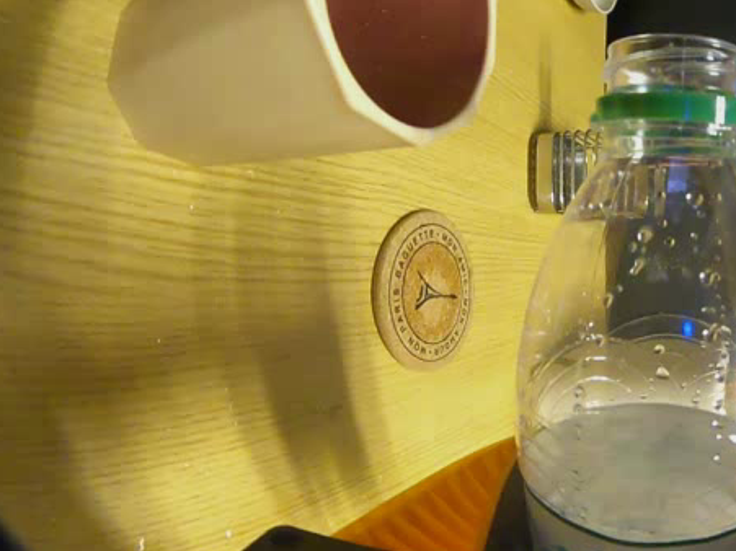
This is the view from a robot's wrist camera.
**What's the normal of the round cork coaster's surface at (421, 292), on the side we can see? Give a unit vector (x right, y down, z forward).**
(0.74, -0.04, -0.67)

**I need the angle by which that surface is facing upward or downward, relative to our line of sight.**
3 deg upward

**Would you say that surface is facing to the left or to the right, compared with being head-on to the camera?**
To the right

